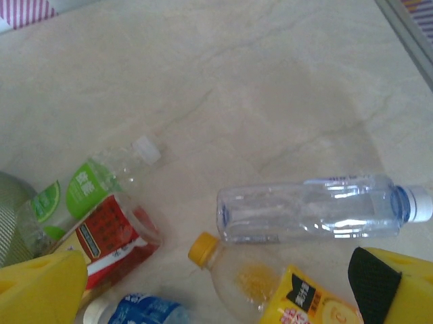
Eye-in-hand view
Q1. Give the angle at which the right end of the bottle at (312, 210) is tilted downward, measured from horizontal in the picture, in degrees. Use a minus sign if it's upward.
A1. -5

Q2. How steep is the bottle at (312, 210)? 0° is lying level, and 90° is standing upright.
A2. 1 degree.

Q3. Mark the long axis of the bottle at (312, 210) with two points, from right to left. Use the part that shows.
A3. (432, 200) and (217, 218)

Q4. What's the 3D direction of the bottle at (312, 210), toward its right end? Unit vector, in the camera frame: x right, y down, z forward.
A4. x=0.98, y=-0.12, z=-0.16

